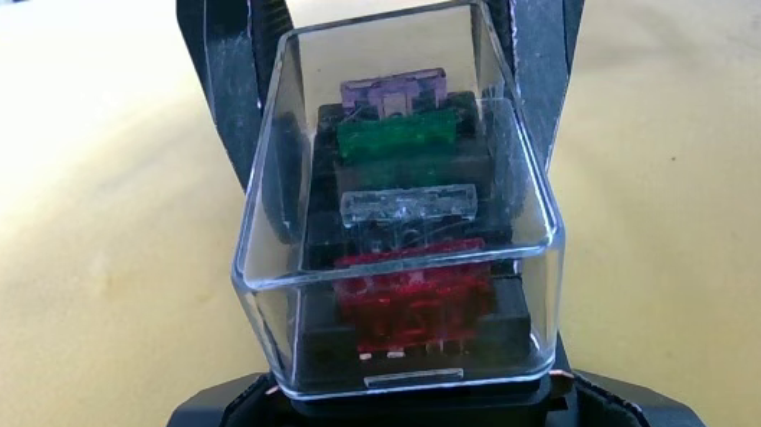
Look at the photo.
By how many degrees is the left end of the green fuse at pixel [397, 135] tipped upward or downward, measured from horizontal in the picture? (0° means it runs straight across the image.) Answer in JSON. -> {"direction": "down", "degrees": 10}
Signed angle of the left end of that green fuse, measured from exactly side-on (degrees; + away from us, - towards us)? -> -3
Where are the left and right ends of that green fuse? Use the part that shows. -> [338, 146] and [458, 124]
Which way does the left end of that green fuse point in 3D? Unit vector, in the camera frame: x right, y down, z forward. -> [-0.99, 0.16, 0.00]
